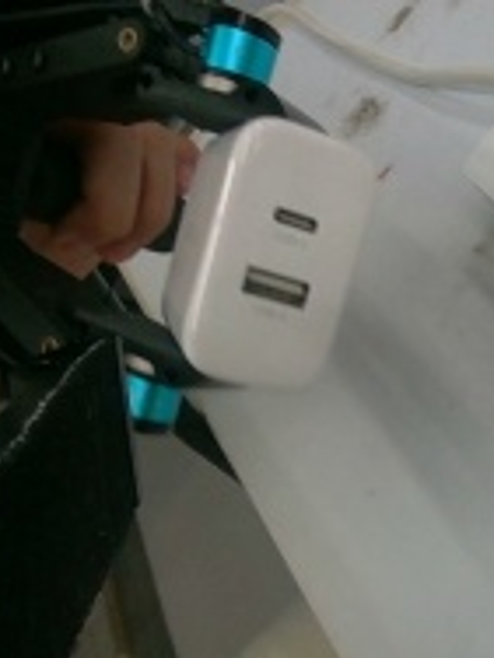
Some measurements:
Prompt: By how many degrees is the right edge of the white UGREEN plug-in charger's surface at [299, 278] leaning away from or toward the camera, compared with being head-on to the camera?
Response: 12 deg away

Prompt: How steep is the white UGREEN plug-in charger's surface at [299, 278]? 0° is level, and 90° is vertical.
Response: 71 deg

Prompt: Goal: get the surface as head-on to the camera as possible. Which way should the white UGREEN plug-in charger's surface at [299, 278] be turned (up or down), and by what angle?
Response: turn it 3 deg up

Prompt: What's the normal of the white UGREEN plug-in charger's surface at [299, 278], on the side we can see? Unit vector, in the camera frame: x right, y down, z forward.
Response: (0.15, 0.12, -0.98)

